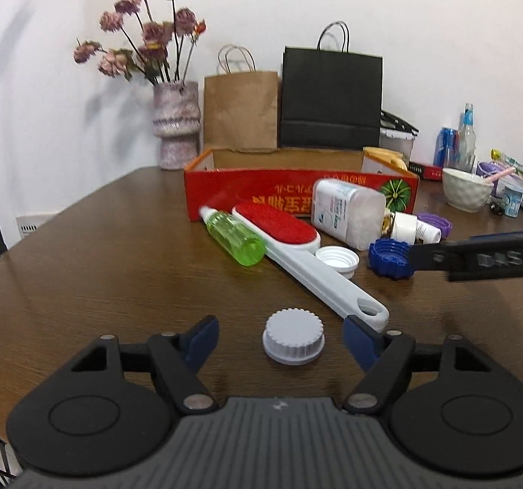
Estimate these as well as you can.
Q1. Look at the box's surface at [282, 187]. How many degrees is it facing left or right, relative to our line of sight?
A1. 6° right

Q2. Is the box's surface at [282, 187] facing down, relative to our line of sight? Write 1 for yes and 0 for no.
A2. 1

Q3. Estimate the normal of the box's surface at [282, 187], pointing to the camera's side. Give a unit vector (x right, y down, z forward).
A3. x=0.03, y=0.47, z=-0.88

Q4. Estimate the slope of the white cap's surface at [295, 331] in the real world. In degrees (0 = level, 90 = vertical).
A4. 3°

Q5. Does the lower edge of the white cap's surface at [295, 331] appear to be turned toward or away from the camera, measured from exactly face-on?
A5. Toward

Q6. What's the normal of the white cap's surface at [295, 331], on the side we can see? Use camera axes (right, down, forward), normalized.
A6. x=0.02, y=-0.86, z=-0.50

